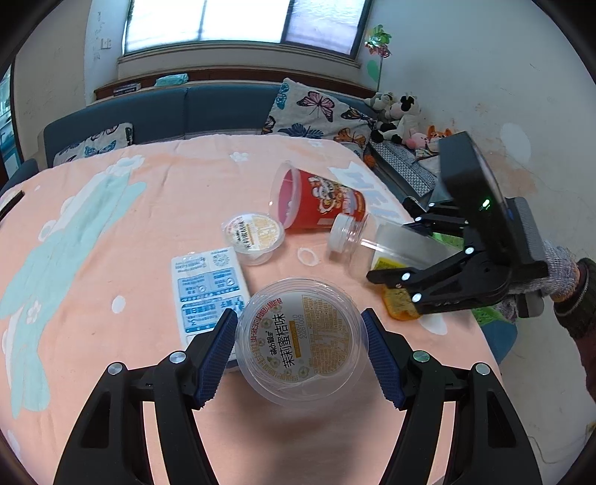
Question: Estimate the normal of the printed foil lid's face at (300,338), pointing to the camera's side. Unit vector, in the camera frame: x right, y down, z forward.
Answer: (0.03, -0.25, -0.97)

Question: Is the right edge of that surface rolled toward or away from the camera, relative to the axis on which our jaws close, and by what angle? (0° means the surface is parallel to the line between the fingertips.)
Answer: 1 deg away from the camera

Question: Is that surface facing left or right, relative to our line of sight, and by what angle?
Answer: 3 deg right

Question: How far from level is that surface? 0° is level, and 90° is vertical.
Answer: 31 deg

